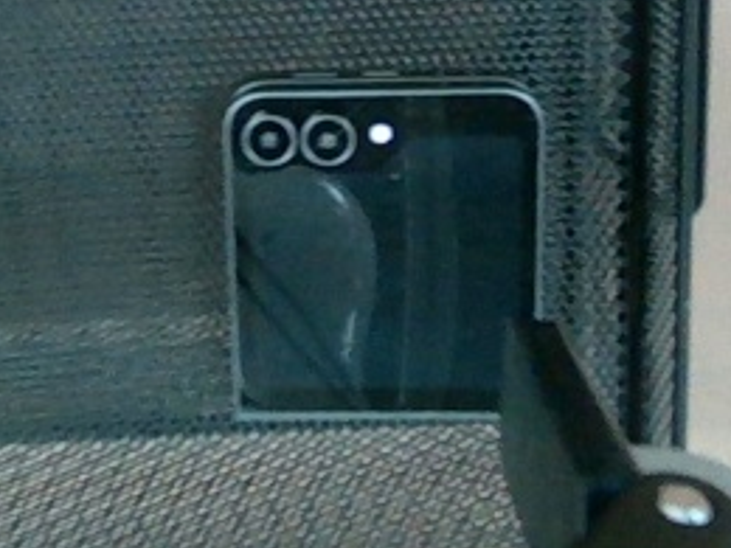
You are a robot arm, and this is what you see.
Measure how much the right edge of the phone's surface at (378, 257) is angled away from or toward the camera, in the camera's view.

Away by 2 deg

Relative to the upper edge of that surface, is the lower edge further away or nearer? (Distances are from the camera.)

Further away

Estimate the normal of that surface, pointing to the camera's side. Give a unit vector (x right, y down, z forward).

[0.01, 0.49, -0.87]

